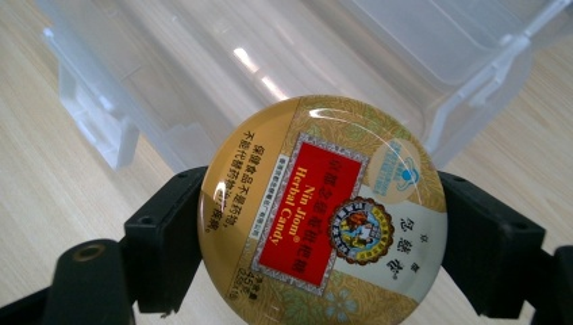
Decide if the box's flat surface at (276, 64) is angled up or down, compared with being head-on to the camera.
Up
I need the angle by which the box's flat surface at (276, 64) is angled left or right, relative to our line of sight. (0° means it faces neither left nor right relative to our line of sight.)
1° right
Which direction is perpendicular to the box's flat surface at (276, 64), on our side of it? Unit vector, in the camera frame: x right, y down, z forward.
x=0.04, y=-0.25, z=-0.97
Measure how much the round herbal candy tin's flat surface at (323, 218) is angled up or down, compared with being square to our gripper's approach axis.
25° up
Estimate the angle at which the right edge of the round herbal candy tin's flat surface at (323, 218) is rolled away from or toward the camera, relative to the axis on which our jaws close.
1° toward the camera
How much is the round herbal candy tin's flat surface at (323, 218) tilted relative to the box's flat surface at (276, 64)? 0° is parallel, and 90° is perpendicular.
8°
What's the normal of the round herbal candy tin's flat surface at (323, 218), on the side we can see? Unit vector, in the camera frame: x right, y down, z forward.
x=-0.01, y=-0.13, z=-0.99
